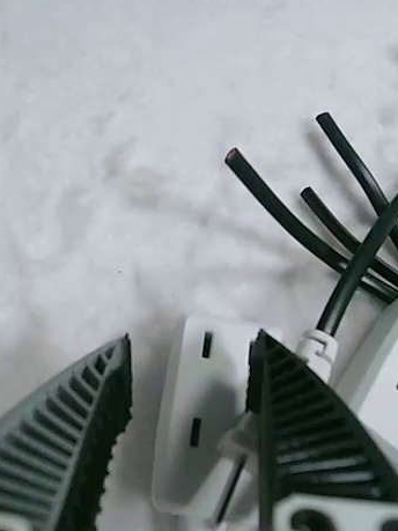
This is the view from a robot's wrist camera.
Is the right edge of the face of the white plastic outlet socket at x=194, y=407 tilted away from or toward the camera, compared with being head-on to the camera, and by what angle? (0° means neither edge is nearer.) 6° away
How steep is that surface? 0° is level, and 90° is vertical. 2°
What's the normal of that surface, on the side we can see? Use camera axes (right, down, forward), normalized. (0.11, -0.37, -0.92)
